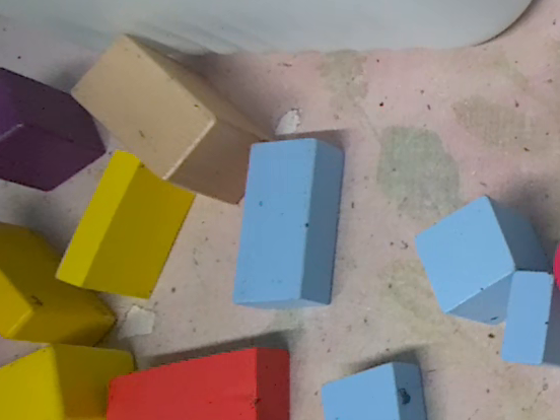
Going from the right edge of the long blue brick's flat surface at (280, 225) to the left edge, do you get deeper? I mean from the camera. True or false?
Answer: true
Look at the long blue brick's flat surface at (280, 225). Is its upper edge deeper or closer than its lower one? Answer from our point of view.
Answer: deeper
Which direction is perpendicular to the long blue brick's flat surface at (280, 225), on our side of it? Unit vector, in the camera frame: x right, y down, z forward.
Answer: (-0.66, -0.26, -0.70)
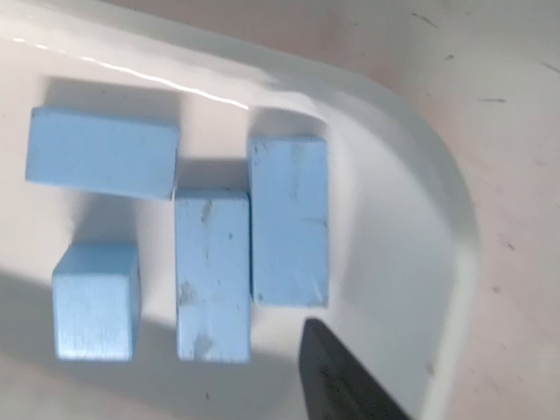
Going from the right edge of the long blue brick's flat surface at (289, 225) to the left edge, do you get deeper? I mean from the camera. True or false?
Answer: false
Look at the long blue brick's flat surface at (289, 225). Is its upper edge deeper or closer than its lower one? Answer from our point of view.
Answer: closer
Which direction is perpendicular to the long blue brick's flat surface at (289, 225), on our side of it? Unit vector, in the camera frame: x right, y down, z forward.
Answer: (0.21, 0.28, -0.94)
